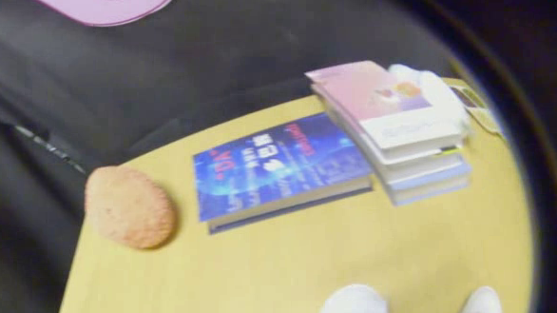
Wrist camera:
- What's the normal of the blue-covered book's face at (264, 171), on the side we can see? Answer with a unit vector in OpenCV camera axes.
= [-0.32, -0.70, -0.64]
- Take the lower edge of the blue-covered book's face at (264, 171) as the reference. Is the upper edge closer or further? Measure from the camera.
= further
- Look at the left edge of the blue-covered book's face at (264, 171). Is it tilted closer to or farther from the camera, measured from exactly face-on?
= farther
